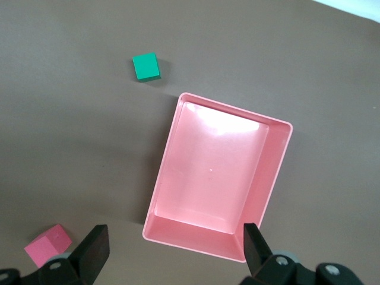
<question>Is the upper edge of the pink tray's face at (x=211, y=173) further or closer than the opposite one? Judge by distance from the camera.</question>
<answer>Closer</answer>
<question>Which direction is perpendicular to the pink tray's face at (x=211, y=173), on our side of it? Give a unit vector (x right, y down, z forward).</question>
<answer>[0.02, 0.13, -0.99]</answer>
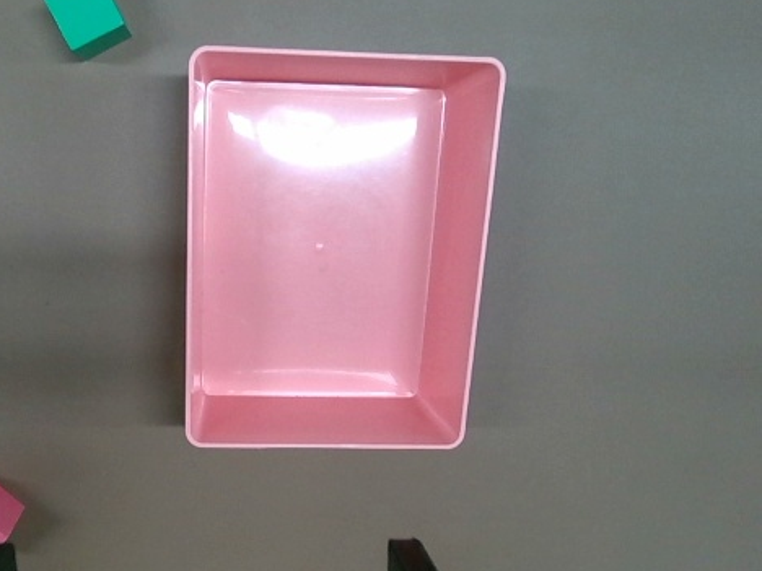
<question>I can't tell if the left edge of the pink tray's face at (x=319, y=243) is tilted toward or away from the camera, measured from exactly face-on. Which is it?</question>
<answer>Toward the camera</answer>
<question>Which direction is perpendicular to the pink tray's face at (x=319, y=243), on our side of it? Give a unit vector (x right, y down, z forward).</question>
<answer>[0.24, 0.19, -0.95]</answer>
